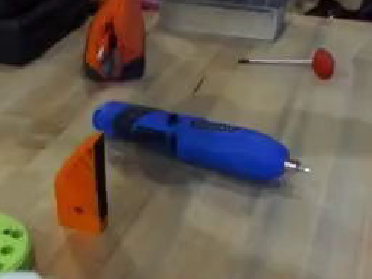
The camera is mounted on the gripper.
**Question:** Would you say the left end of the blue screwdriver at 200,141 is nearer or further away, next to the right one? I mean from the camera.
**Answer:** further away

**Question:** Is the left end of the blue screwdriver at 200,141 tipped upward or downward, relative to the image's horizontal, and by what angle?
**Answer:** up by 16°

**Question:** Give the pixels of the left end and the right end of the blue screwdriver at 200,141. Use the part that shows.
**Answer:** 94,111 and 309,173

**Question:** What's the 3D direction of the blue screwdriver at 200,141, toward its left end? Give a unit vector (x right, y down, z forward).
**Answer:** (-0.88, -0.26, 0.40)

